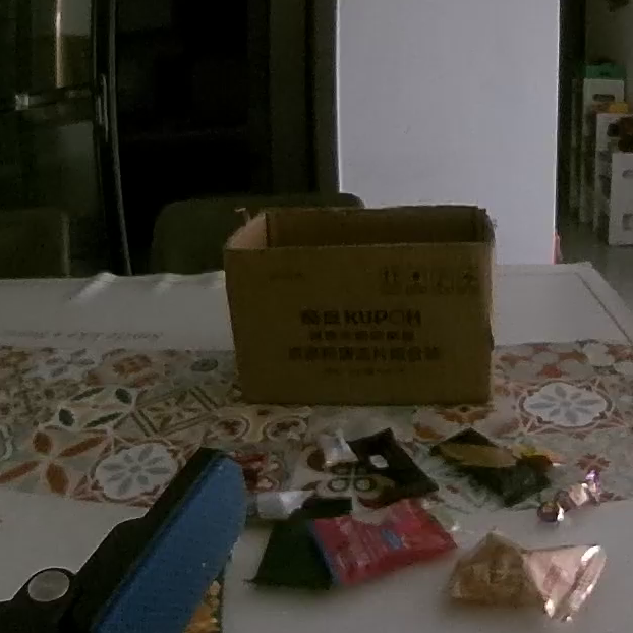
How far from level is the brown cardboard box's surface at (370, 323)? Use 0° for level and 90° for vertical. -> 88 deg.
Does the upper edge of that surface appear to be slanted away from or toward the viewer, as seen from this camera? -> Toward.
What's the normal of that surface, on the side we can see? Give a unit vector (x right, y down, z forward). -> (-0.19, 0.39, -0.90)
